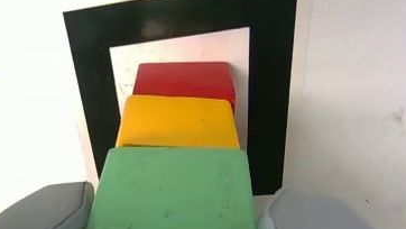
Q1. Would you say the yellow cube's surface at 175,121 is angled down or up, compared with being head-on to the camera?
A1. up

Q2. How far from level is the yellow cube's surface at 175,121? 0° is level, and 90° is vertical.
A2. 87°

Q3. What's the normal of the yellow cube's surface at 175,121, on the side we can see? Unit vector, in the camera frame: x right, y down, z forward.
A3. (0.08, -0.89, -0.46)

